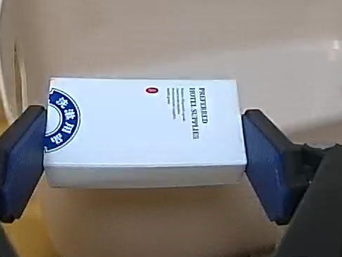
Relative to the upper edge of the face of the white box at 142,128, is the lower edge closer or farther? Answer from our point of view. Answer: closer
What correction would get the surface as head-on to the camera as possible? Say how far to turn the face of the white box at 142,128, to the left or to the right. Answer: turn it 1 degree to the left
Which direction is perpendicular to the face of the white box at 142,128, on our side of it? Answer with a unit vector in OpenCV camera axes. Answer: (0.06, -0.41, -0.91)
